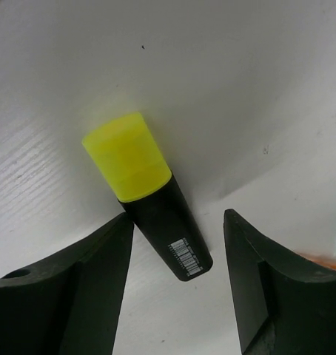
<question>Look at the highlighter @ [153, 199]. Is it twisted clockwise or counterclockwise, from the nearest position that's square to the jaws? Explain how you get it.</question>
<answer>Ends: upper [107, 123]; lower [199, 276]
Axis, lower to upper (right, down, forward): [-0.40, -0.76, -0.51]
Fingers: [0.04, -0.76, 0.65]
Result: Counterclockwise.</answer>
